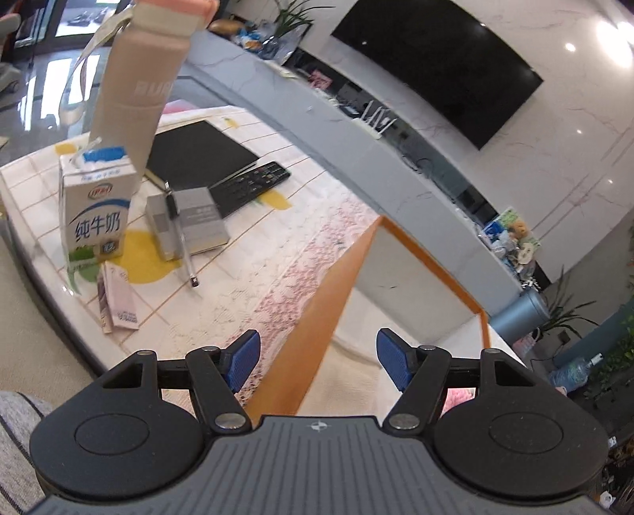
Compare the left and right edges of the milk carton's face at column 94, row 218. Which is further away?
Right
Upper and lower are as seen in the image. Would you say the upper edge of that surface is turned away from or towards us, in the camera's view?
Towards
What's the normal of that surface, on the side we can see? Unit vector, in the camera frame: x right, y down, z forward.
x=0.62, y=0.75, z=-0.22
